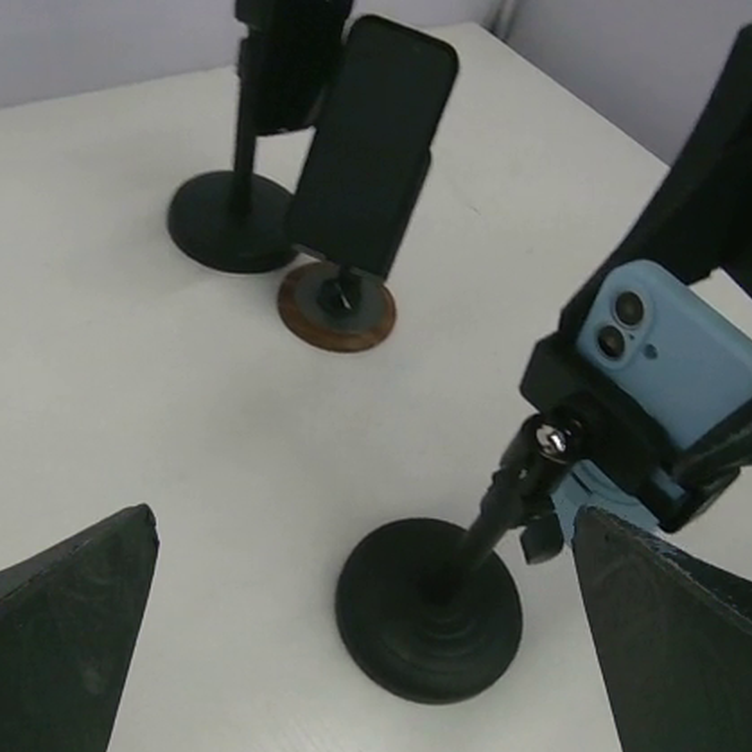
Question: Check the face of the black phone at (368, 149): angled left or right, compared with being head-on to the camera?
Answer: Left.

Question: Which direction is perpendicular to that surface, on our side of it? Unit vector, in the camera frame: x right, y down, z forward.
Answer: [-0.16, 0.18, -0.97]

